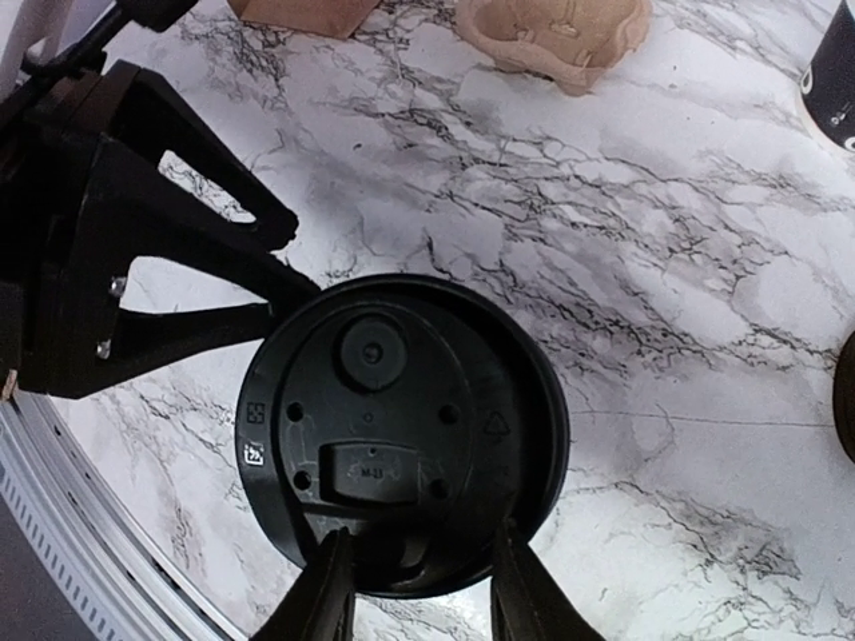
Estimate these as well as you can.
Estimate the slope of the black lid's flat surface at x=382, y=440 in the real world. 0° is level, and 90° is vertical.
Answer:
7°.
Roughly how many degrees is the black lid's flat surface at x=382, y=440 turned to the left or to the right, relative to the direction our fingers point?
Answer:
Left by 12°.
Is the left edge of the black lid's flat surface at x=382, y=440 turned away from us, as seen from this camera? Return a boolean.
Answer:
True
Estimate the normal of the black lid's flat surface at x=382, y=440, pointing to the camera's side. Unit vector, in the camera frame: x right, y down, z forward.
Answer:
[-0.13, -0.30, -0.95]
